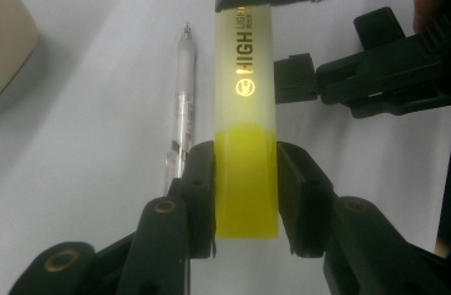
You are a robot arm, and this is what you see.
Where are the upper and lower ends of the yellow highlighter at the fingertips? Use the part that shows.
(244, 5) and (247, 238)
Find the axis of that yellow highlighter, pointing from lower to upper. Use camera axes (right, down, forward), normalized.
[0.00, -0.98, 0.21]
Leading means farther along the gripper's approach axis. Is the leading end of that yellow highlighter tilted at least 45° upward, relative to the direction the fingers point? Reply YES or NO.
YES
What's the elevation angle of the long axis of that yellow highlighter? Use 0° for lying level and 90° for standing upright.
2°
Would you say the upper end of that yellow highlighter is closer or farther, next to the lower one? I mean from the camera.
farther
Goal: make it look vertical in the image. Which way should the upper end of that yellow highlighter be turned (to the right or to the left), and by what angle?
turn it 1° right
